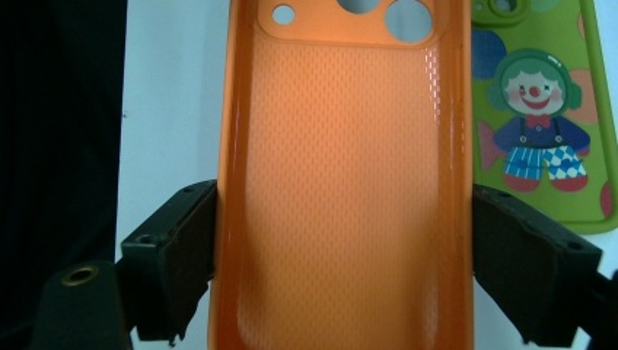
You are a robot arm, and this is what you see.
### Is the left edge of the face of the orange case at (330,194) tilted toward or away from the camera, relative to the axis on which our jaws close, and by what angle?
2 deg toward the camera

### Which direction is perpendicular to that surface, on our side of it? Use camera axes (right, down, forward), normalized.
(0.04, -0.16, -0.99)

